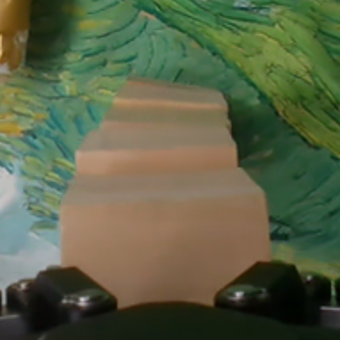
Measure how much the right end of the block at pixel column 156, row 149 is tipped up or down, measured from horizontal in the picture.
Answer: Up by 1°.
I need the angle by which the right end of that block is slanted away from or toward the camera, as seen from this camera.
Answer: Toward by 5°.
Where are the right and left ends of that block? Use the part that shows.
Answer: column 236, row 147 and column 75, row 151
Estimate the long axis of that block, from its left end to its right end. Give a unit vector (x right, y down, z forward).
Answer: [1.00, -0.02, -0.07]
